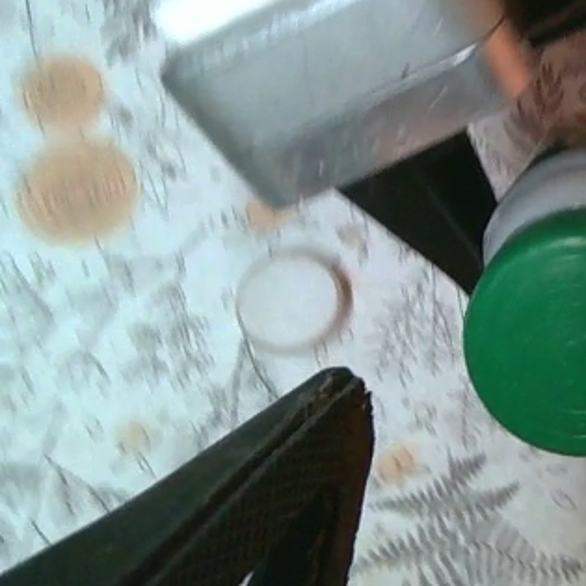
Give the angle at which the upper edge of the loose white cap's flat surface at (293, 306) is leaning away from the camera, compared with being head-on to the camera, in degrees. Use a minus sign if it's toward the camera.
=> 3
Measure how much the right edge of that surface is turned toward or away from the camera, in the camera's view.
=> Toward by 1°
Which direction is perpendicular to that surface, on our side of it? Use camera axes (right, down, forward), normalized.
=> [-0.02, -0.07, -1.00]
